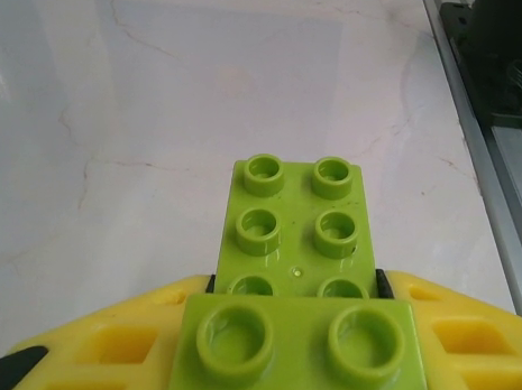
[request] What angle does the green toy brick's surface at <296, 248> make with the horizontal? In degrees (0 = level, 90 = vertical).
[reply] 3°
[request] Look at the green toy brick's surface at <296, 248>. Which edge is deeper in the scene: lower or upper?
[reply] upper
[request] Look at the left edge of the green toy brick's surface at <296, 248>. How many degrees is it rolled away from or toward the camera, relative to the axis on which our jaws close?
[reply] 3° toward
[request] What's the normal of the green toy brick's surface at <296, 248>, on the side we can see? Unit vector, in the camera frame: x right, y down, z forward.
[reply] [-0.02, -0.67, -0.75]
